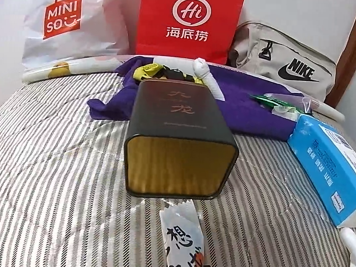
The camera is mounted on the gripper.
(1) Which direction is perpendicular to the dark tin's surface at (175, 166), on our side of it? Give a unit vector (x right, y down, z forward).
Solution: x=0.07, y=0.56, z=-0.82
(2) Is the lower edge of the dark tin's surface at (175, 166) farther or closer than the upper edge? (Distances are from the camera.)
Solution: farther
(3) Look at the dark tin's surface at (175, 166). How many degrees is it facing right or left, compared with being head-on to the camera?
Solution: 5 deg right
